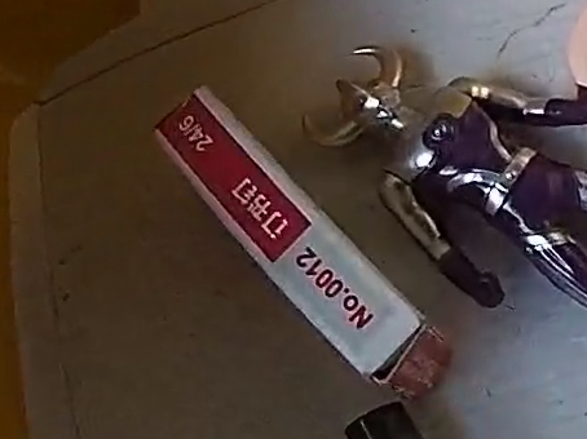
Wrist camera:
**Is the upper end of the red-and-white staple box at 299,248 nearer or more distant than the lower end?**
More distant.

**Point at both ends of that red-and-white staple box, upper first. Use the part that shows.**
174,104 and 431,387

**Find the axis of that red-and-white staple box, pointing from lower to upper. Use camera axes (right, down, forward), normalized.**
x=-0.63, y=-0.66, z=0.41

